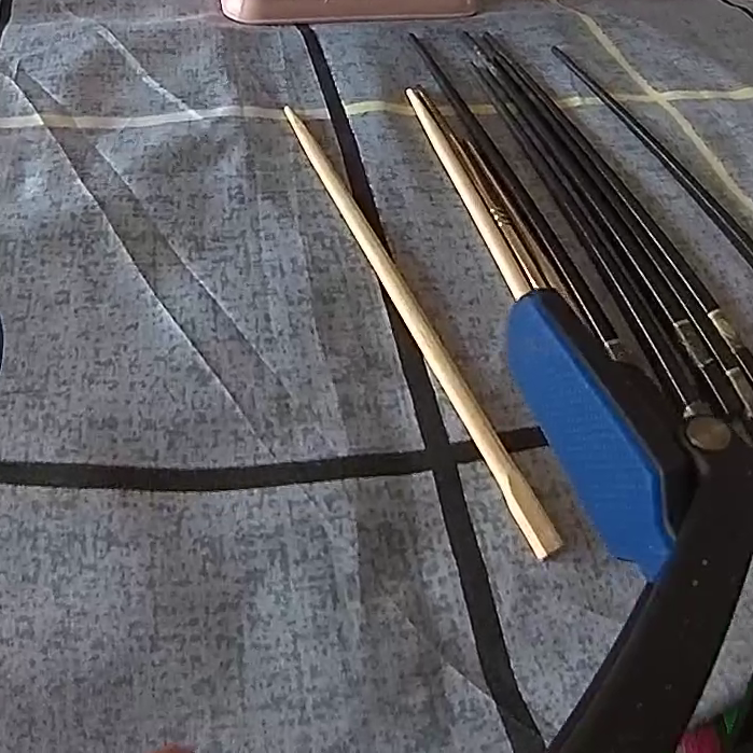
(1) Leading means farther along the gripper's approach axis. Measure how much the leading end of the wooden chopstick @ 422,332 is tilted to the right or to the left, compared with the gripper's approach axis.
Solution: 18 deg left
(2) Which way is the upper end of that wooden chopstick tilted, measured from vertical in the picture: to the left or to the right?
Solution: Left
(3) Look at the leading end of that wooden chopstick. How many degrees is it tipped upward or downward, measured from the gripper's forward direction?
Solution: 20 deg up
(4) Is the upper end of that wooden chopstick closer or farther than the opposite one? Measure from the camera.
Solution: Farther
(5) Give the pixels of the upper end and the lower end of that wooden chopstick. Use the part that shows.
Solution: 286,106 and 553,554
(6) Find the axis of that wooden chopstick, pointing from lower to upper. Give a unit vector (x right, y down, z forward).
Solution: [-0.41, -0.80, 0.44]
